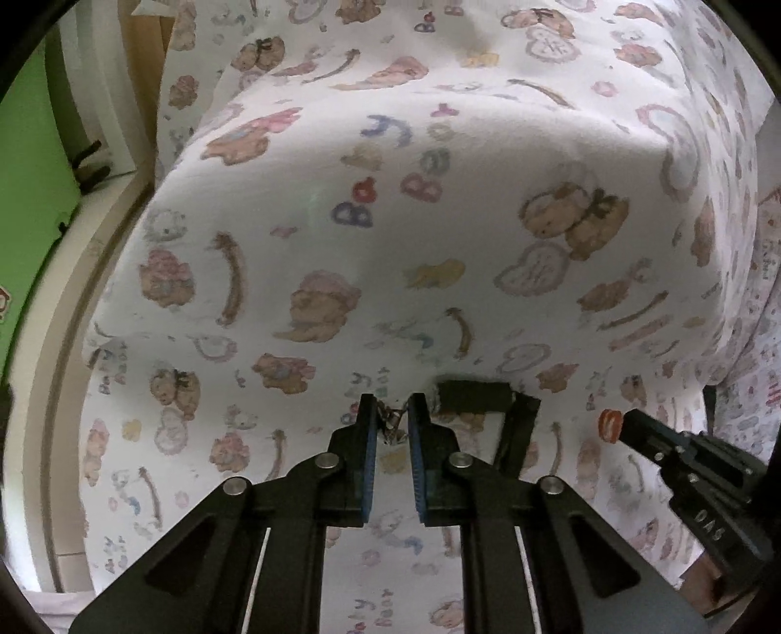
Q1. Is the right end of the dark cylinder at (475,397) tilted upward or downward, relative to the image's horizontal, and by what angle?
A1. Down by 1 degree.

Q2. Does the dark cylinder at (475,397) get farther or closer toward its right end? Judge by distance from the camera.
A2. Farther.

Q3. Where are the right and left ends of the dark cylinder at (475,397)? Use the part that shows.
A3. (514,397) and (435,396)

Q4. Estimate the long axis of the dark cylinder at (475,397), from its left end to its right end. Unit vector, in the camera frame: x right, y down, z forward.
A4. (0.98, 0.10, 0.16)

